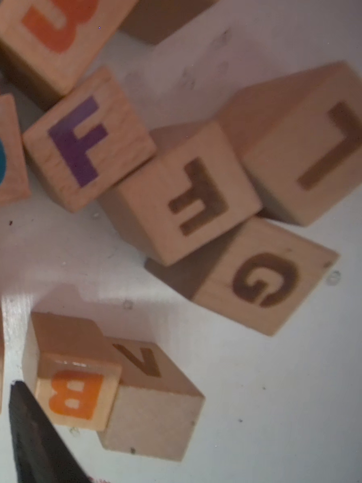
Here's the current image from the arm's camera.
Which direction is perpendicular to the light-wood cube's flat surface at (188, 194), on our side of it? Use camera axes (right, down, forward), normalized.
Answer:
[0.51, 0.26, -0.82]
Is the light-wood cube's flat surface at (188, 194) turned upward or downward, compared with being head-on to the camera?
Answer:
Down.
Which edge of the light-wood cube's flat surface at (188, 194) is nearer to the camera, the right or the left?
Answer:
Left.
